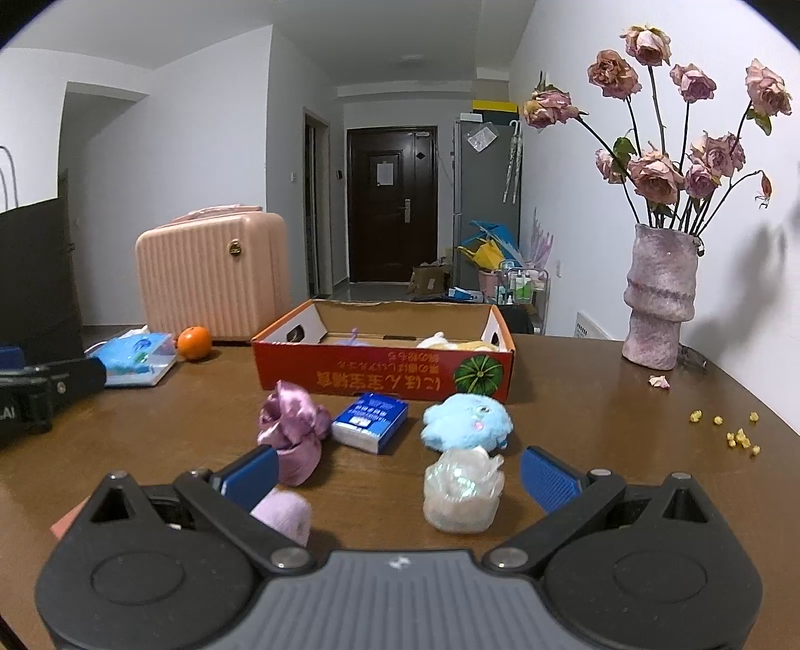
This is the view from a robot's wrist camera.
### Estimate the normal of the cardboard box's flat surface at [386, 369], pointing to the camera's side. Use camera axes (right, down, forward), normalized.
x=-0.13, y=0.33, z=-0.93

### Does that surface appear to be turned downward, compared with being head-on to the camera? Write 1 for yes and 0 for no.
1

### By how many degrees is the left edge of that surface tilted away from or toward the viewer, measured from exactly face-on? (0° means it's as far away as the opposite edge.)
10 degrees away.

